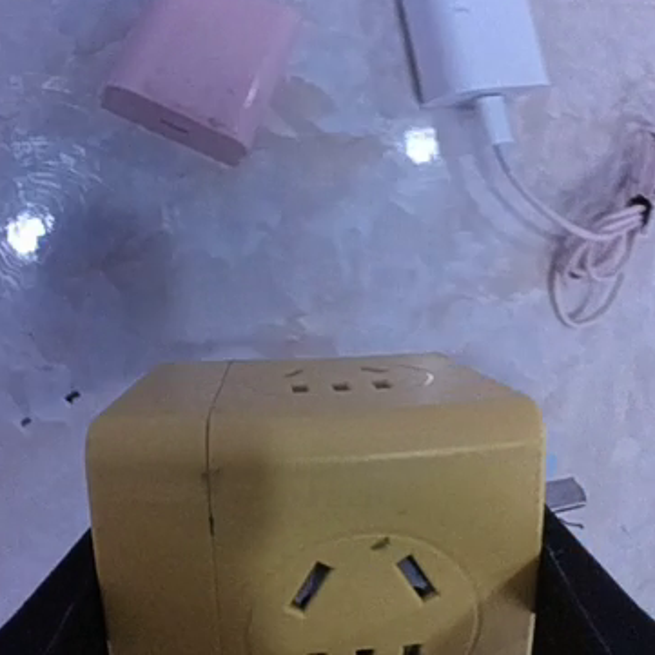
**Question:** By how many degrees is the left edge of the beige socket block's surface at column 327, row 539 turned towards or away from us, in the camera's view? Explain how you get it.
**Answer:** Normal (right, down, forward): (0.07, 0.10, -0.99)
Result: 5° towards us

